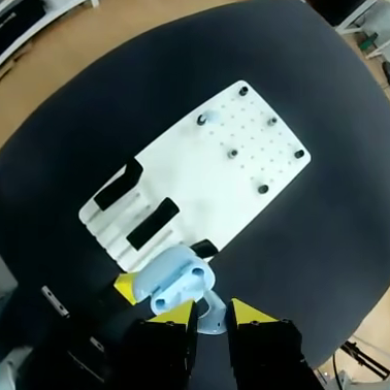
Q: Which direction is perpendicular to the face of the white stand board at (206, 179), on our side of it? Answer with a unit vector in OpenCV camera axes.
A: x=0.10, y=-0.10, z=-0.99
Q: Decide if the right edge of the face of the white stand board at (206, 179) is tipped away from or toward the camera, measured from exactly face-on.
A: Away.
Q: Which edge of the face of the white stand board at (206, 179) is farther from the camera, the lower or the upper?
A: Upper.
